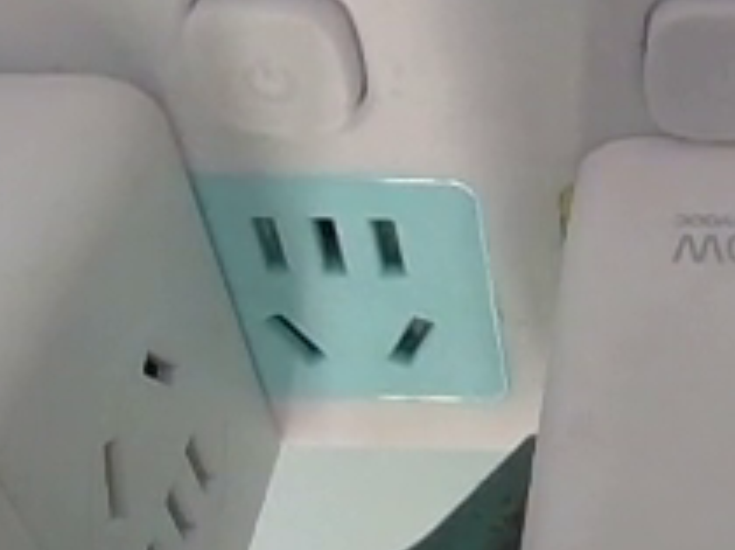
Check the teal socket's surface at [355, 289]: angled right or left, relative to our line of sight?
Left.
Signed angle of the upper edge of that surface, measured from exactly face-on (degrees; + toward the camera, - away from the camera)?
45
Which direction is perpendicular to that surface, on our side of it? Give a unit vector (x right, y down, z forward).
(-0.21, 0.68, -0.70)
